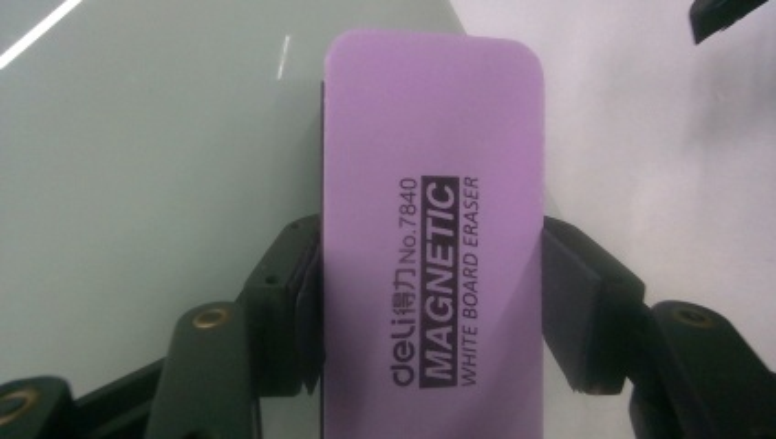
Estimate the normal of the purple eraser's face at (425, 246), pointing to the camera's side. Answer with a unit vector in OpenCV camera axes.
[0.11, -0.03, -0.99]
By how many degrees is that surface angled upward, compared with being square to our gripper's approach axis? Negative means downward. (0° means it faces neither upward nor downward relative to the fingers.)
19
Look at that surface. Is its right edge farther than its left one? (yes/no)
Yes
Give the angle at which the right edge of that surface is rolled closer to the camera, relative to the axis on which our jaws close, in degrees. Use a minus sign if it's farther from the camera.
-6
